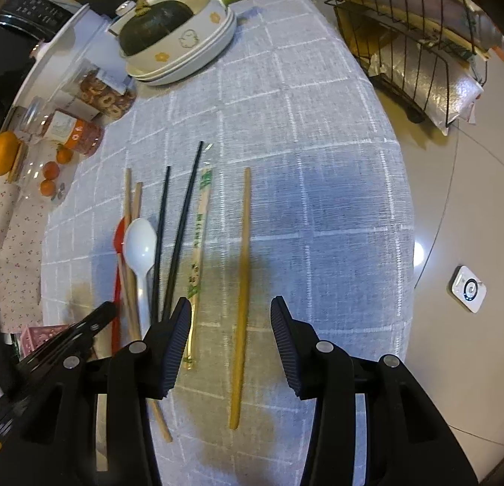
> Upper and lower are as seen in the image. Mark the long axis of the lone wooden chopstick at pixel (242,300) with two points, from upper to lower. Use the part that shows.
(248,167) and (233,430)
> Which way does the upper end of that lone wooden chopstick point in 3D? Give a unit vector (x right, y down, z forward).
[0.04, -0.99, 0.12]
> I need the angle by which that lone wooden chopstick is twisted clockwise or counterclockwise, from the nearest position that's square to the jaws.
3 degrees CW
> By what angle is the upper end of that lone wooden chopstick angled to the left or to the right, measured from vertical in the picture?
3 degrees right
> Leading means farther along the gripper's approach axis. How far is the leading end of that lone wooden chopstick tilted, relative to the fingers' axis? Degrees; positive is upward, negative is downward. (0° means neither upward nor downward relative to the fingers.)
70
